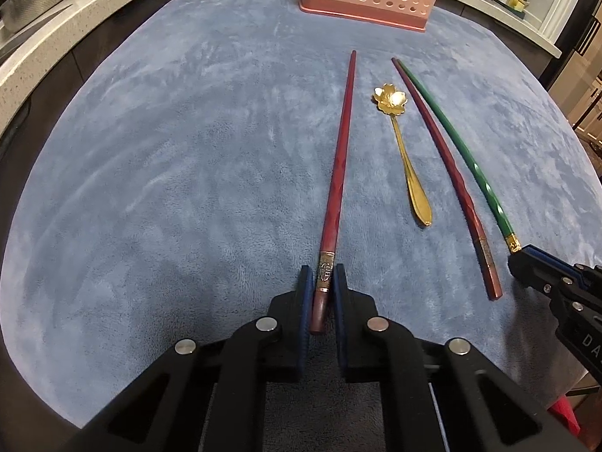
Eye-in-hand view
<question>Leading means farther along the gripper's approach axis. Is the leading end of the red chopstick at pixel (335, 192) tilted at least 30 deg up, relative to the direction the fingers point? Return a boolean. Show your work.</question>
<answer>Ends: upper (353, 50); lower (315, 333)
Axis, lower to upper (right, down, forward): [0.17, -0.89, 0.41]
Fingers: [0.06, -0.34, 0.94]
Result: True</answer>
